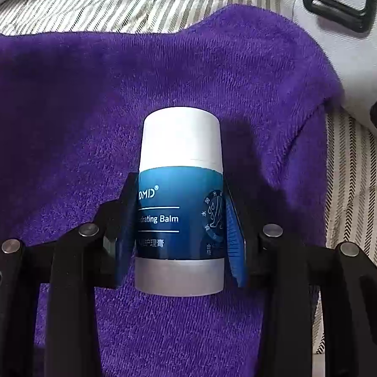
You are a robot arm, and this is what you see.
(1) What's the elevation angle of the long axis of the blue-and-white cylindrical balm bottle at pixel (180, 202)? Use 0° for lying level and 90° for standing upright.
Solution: 3°
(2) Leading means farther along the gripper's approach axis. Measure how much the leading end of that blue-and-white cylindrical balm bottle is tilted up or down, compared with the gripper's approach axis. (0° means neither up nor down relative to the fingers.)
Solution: 49° up
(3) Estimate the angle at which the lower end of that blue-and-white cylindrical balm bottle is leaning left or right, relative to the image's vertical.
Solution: 2° left
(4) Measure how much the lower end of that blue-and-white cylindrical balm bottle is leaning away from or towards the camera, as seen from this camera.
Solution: 7° towards the camera
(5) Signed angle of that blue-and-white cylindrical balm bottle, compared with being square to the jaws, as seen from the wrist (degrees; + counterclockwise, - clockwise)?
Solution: -3
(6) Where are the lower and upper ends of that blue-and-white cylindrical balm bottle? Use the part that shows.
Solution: (176, 296) and (184, 107)
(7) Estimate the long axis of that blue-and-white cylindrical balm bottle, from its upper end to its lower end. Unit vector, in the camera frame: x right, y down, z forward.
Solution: (-0.03, 0.99, -0.17)
